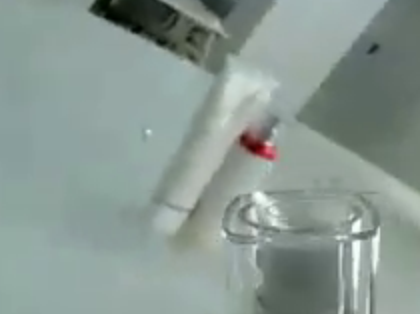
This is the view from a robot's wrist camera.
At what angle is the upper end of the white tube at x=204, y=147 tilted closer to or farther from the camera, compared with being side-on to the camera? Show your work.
Ends: upper x=255, y=68; lower x=157, y=229
Axis, lower to upper (right, down, forward): x=0.50, y=-0.80, z=-0.33
Result: 19 degrees closer
